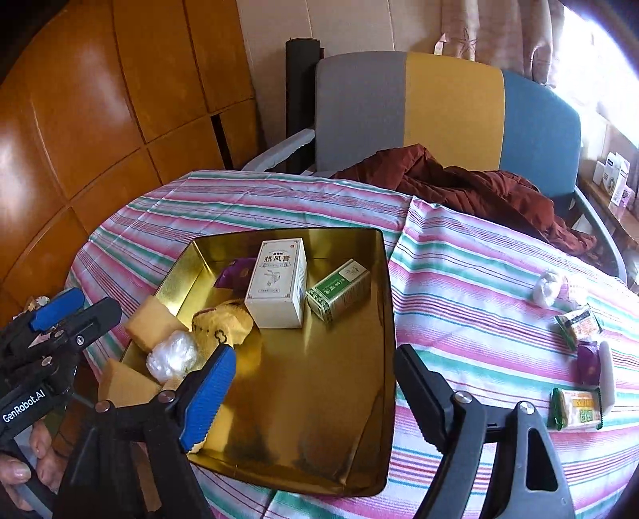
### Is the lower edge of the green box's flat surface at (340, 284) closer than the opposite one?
Yes

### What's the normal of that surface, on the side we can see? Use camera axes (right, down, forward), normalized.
[-0.15, -0.69, -0.70]

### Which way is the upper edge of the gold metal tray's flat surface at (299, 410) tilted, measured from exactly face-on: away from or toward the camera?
Away

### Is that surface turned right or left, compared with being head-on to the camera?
Left

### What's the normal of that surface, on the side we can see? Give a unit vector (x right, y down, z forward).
[-0.12, -0.72, -0.68]

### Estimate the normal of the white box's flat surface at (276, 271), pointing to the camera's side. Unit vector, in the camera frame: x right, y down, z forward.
[-0.09, -0.72, -0.69]

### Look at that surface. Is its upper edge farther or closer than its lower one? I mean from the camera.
Farther

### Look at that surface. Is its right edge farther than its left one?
No

